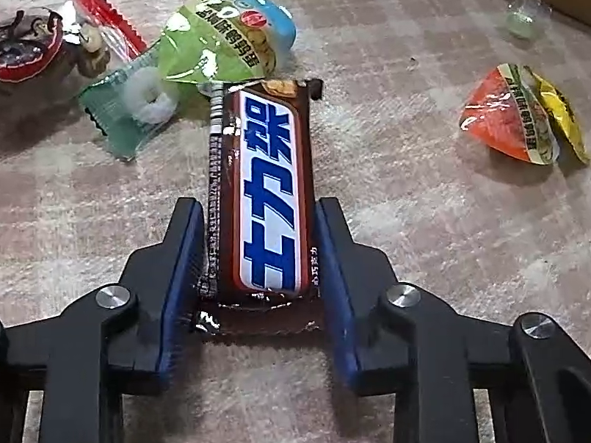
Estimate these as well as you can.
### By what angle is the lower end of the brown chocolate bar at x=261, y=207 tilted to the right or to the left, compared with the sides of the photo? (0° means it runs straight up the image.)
to the right by 3 deg

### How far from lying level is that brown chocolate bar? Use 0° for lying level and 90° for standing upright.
8 deg

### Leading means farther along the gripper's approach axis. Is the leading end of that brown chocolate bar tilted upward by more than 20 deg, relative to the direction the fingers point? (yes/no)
yes

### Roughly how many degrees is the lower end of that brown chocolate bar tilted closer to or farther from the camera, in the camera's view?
closer to the camera by 18 deg

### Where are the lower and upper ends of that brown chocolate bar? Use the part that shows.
x=268, y=333 and x=255, y=80

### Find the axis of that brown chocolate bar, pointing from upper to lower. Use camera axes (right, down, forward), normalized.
(0.08, 0.97, -0.24)

